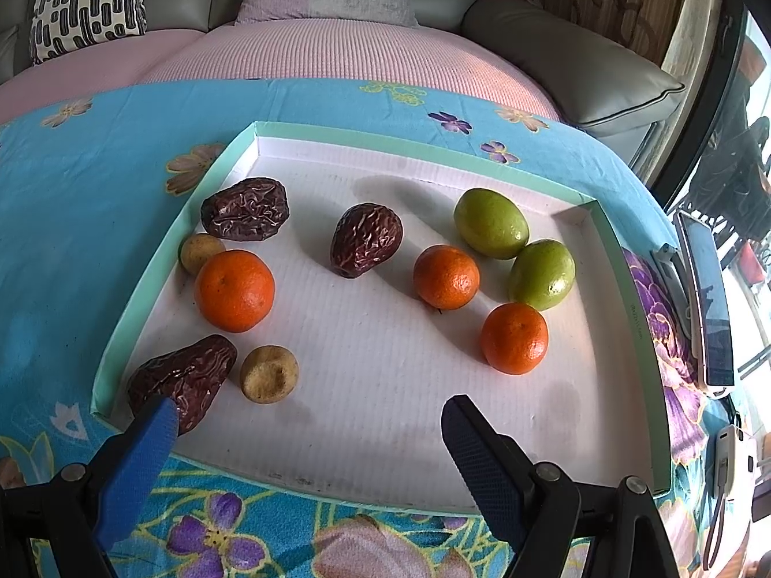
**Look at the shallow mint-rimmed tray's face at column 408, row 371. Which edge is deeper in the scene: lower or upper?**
upper

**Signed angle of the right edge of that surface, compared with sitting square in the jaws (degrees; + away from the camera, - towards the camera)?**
0

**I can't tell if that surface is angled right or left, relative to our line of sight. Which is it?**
right

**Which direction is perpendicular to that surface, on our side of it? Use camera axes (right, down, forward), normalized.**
(0.19, -0.58, -0.79)

